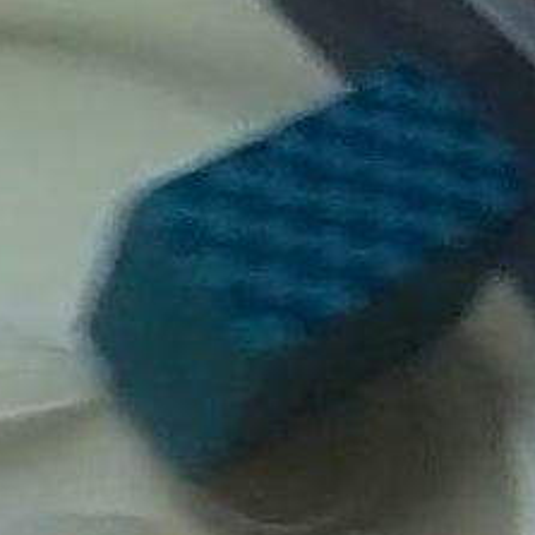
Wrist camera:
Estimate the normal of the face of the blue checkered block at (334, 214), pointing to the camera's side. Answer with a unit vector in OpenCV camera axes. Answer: [0.32, -0.60, -0.73]
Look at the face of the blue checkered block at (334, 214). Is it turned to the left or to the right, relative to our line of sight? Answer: Right
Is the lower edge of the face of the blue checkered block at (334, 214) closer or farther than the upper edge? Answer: Closer
